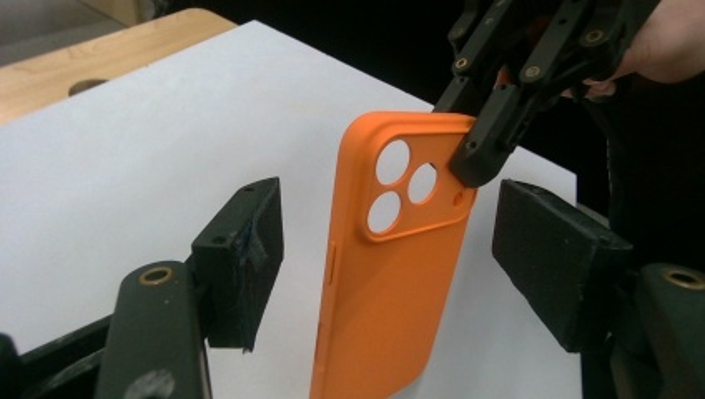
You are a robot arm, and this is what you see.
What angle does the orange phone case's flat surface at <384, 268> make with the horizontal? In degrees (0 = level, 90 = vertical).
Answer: 65°
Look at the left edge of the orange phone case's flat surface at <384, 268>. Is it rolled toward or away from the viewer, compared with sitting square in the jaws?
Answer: toward
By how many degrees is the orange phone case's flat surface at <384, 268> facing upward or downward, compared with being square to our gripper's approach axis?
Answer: down by 10°
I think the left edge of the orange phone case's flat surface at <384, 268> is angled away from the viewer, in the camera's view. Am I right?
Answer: nope
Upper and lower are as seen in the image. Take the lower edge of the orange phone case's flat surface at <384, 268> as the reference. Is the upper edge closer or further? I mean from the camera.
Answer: closer
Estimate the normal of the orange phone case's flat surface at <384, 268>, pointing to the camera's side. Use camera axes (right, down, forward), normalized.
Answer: x=0.55, y=0.38, z=-0.74
